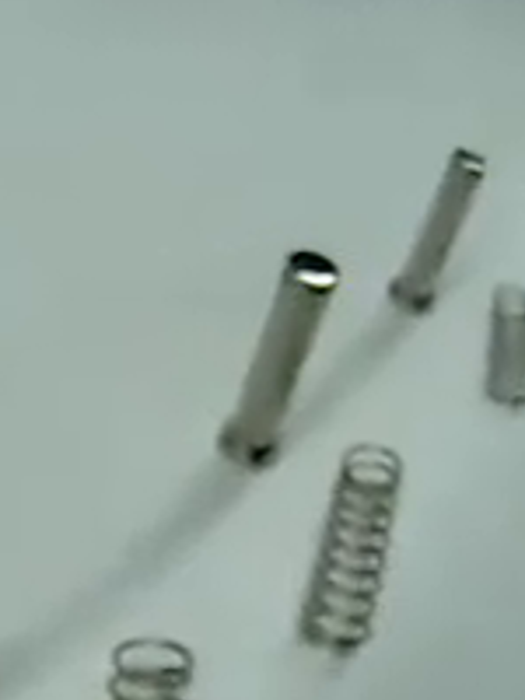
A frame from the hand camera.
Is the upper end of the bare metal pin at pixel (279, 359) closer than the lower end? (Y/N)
Y
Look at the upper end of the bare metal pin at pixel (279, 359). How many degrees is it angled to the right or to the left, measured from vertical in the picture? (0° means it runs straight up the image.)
20 degrees right.
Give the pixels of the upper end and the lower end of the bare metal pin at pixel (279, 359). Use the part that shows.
(317, 254) and (239, 463)
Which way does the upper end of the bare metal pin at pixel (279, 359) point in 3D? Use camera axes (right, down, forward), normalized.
[0.25, -0.72, -0.65]
